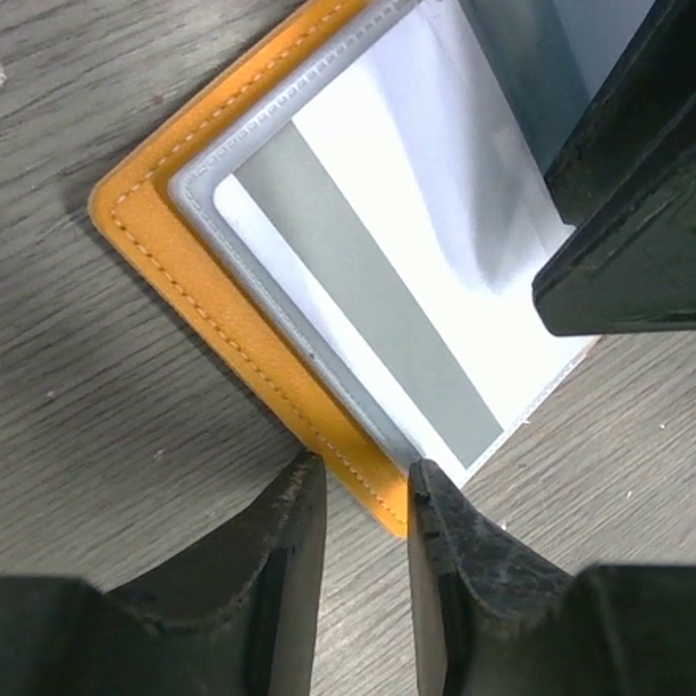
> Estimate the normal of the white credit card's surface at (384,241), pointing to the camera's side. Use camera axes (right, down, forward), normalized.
[0.45, 0.30, -0.84]
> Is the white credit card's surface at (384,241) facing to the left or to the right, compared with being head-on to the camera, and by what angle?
Right by 30 deg
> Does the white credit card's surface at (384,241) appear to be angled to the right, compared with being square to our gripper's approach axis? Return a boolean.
True
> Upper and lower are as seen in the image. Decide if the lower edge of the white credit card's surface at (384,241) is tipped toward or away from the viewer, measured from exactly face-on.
Away
